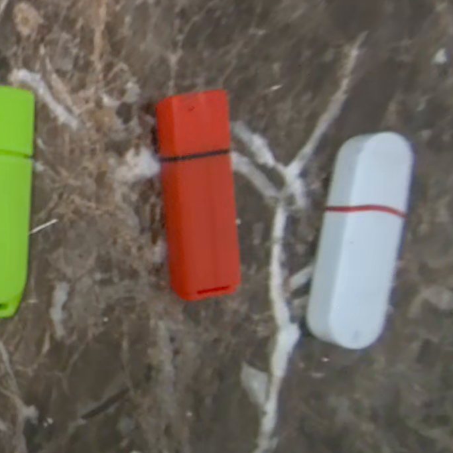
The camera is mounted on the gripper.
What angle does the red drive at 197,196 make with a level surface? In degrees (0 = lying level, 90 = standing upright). 1 deg.
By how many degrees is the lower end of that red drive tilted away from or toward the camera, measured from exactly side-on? 7 deg away from the camera.
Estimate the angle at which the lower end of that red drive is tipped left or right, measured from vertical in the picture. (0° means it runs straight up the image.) 6 deg right.
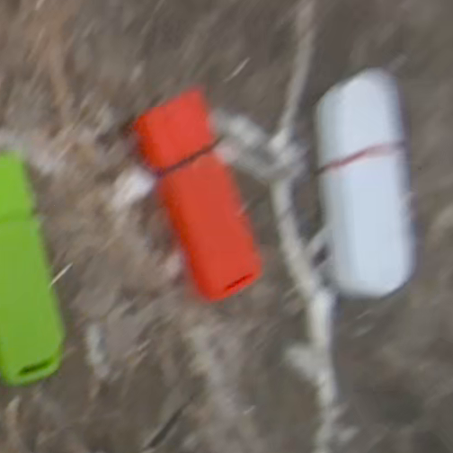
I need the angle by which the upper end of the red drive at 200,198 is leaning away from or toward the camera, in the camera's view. 7 deg toward the camera.
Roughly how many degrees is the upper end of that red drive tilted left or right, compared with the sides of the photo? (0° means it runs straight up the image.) 20 deg left.
